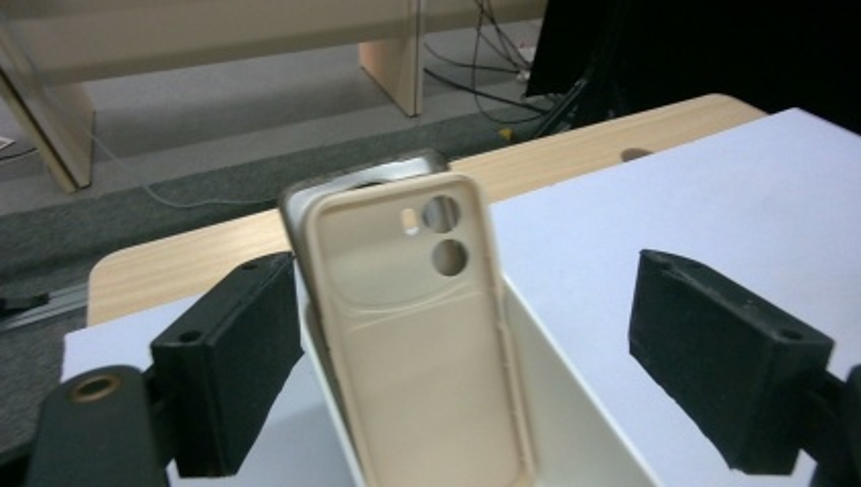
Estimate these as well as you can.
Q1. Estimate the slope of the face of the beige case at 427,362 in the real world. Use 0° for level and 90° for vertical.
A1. 50°.

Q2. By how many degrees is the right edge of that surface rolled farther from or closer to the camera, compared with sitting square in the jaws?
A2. 18° farther.

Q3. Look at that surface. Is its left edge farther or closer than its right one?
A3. Closer.

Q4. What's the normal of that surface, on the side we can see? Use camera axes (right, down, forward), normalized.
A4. [0.32, 0.05, -0.95]

